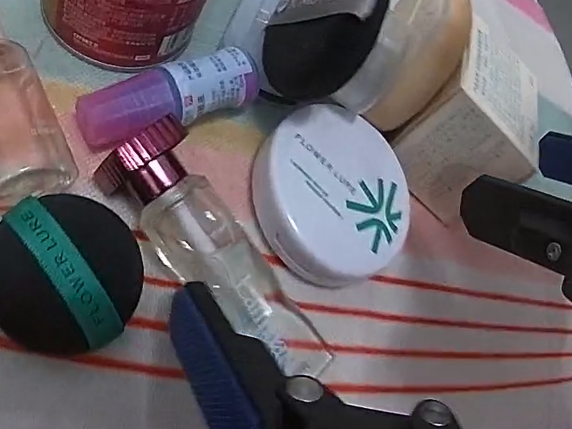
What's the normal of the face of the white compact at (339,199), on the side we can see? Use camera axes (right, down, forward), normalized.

(0.49, -0.28, -0.83)

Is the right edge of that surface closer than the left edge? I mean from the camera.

No.

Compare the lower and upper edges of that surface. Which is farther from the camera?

The upper edge.

